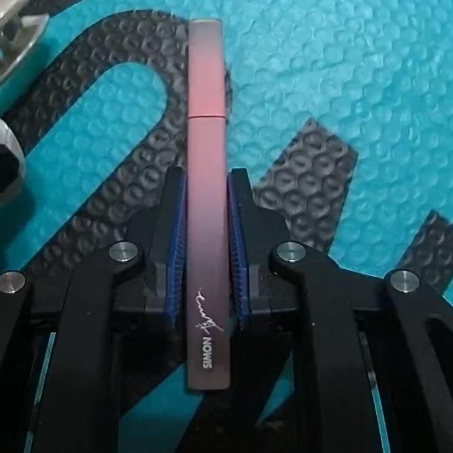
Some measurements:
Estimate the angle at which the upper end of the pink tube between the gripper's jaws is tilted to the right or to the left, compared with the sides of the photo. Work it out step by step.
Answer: Ends: upper column 202, row 19; lower column 212, row 391
Result: left by 2°
